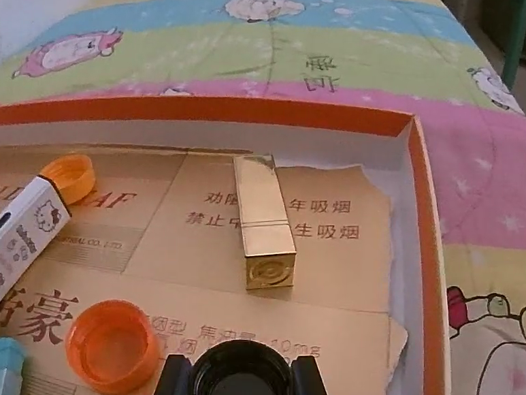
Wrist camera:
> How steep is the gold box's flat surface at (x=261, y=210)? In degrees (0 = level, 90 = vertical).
1 degree.
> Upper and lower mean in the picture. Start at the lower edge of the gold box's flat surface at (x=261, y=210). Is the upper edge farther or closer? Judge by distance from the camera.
Farther.
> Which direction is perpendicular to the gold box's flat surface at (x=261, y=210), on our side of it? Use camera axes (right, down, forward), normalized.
(-0.05, -0.75, -0.65)
